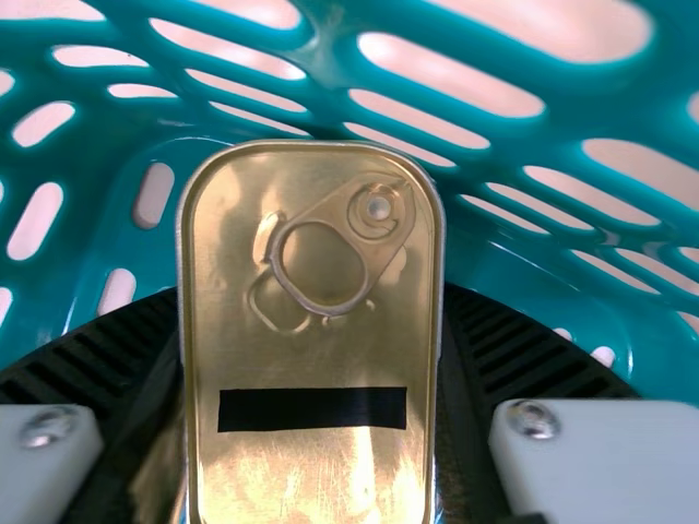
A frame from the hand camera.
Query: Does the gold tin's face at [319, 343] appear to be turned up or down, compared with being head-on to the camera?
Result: Down
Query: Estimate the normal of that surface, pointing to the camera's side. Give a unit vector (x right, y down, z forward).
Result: (0.07, 0.08, -0.99)
